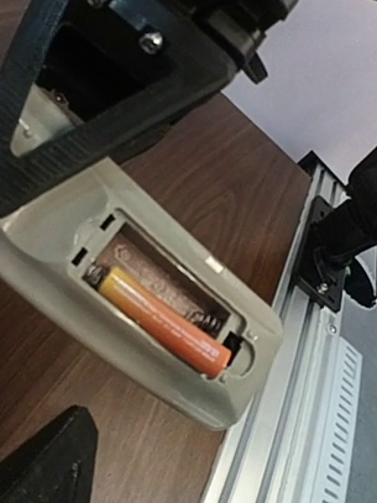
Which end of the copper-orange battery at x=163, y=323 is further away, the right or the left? Right
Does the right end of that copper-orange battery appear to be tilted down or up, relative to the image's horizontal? Down
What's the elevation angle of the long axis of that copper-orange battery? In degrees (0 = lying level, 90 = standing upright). 1°
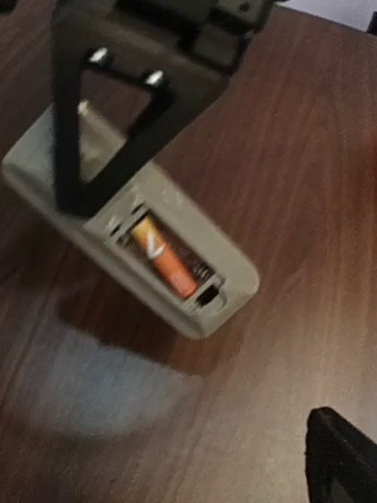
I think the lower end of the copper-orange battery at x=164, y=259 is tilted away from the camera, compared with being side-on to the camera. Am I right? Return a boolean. True
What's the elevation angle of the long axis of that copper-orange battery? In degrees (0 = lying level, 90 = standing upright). 41°
